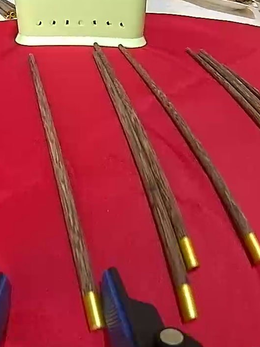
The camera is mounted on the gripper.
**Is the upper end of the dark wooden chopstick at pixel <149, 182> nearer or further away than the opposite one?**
further away

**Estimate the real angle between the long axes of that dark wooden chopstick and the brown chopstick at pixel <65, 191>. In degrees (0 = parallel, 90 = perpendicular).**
5°

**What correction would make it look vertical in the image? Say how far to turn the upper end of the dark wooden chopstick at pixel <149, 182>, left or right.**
turn it right by 20°

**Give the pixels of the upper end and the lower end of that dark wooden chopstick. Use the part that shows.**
<93, 49> and <190, 321>

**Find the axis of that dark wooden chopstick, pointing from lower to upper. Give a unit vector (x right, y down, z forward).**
[-0.23, -0.72, 0.65]

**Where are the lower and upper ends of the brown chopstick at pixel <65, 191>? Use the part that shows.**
<97, 329> and <30, 54>

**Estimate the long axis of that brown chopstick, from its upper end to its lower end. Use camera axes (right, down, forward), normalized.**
[0.31, 0.72, -0.62]

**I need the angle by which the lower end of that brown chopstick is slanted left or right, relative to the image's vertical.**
right by 14°

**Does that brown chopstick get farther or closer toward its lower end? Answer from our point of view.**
closer

